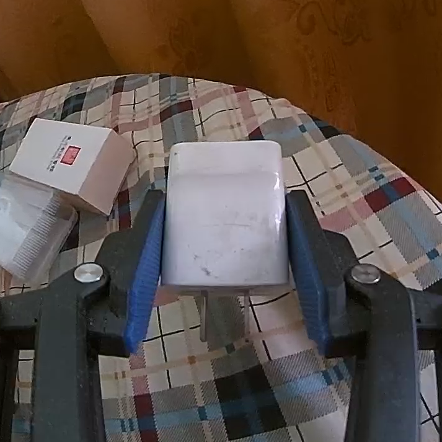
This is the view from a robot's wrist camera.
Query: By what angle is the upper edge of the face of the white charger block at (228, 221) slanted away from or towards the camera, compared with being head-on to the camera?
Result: 20 deg away
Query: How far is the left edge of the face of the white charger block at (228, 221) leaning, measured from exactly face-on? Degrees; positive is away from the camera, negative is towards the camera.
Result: 4
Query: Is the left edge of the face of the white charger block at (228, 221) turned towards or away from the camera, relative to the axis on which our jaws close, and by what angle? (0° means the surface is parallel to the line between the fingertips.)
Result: 5 deg away
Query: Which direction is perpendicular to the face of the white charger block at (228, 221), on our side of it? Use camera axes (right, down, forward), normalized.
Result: [-0.08, -0.34, -0.94]
